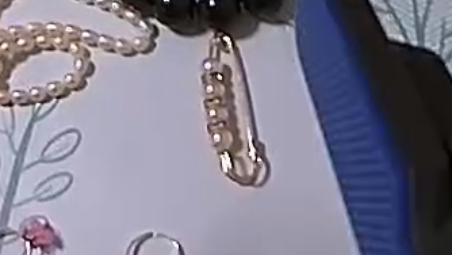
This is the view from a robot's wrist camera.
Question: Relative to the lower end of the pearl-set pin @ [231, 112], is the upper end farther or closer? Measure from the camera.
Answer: farther

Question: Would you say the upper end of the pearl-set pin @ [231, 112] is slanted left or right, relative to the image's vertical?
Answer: left

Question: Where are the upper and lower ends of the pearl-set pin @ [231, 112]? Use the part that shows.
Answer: [214, 35] and [247, 189]

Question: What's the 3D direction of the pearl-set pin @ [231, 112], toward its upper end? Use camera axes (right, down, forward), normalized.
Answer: x=-0.19, y=-0.92, z=0.33

